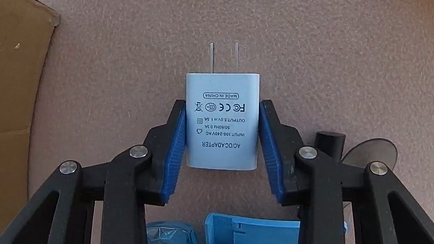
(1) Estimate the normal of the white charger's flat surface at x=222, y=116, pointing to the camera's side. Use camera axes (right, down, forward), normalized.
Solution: x=-0.13, y=0.18, z=-0.98
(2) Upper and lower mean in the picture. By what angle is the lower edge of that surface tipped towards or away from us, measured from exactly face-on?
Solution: 9 deg away from us
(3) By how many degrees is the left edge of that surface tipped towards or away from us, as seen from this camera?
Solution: 6 deg away from us
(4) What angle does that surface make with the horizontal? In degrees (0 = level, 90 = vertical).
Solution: 5 deg
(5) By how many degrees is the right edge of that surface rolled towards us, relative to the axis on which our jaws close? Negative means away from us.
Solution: 6
